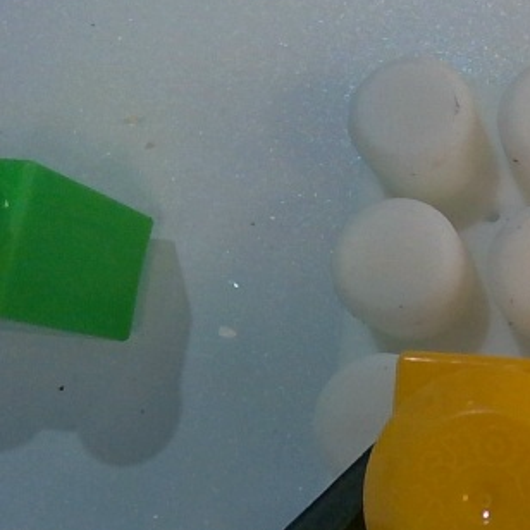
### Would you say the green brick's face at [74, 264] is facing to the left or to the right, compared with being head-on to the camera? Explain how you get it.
Normal (right, down, forward): [0.90, 0.10, -0.43]
Result: right

